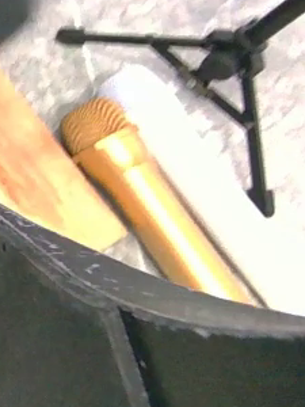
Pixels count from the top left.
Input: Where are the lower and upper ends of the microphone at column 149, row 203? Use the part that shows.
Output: column 232, row 314 and column 78, row 107
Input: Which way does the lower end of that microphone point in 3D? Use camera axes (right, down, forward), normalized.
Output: x=0.53, y=0.84, z=0.12
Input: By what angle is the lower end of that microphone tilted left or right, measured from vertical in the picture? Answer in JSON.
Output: {"direction": "right", "degrees": 37}
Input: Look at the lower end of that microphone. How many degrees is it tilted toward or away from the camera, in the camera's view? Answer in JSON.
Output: {"direction": "away", "degrees": 7}
